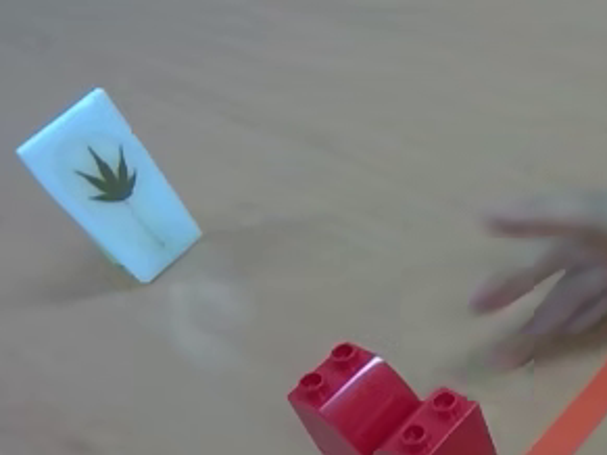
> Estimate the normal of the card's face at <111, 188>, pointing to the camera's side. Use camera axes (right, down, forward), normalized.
[0.66, 0.25, -0.71]
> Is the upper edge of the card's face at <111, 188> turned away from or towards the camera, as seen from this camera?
towards the camera
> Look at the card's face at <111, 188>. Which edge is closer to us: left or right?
the left edge
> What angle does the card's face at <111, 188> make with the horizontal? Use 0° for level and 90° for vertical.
89°
